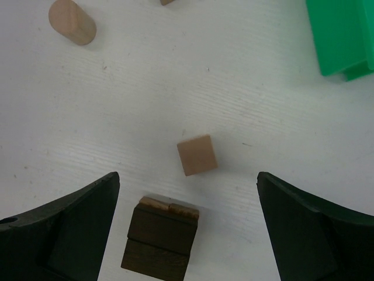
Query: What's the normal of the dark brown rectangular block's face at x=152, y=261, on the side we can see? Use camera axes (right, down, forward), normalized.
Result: x=-0.08, y=0.07, z=-0.99
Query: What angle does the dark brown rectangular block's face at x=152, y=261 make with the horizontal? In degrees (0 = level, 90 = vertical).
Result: 1°
